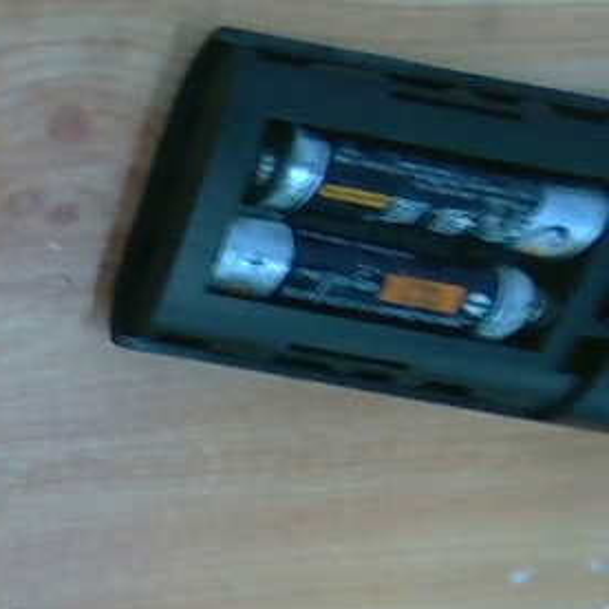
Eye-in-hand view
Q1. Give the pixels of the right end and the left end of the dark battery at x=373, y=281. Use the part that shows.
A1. x=553, y=317 and x=220, y=249

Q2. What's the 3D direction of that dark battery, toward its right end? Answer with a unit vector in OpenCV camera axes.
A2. x=0.82, y=0.24, z=0.51

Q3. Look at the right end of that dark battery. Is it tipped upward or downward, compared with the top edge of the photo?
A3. Down

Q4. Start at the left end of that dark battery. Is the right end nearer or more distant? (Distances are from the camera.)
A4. More distant

